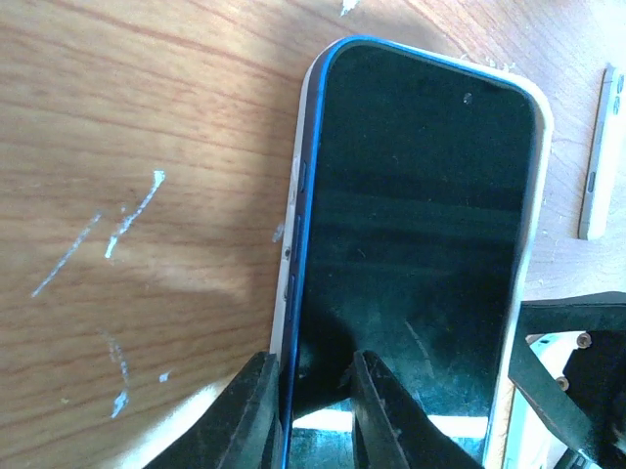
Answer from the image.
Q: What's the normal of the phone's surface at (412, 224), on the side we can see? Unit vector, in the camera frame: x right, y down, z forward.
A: (0.36, 0.12, -0.93)
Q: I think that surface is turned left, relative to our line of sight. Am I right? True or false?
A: false
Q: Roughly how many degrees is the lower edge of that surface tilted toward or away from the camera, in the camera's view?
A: 7 degrees away
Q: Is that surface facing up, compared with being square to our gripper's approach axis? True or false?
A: true
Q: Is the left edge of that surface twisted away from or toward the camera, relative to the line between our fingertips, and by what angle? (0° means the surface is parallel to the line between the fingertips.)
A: 21 degrees toward
